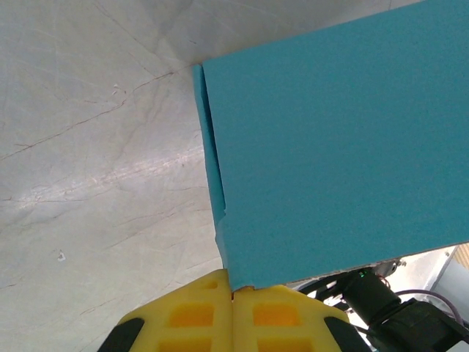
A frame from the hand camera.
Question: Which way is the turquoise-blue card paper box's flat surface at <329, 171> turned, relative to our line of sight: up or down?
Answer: Up

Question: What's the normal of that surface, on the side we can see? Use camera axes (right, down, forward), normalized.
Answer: x=-0.23, y=-0.53, z=-0.81

